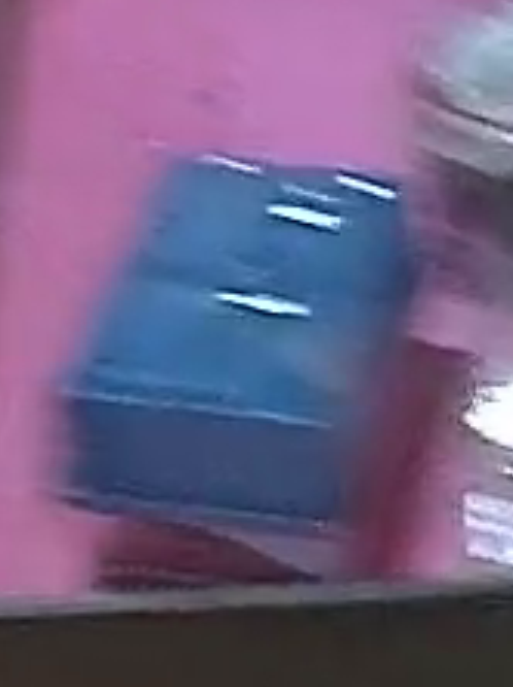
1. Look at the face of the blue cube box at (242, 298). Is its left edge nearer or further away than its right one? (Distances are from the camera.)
Further away.
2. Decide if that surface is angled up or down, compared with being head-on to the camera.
Up.
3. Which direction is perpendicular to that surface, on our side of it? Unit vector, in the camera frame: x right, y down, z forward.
[-0.11, -0.72, -0.68]
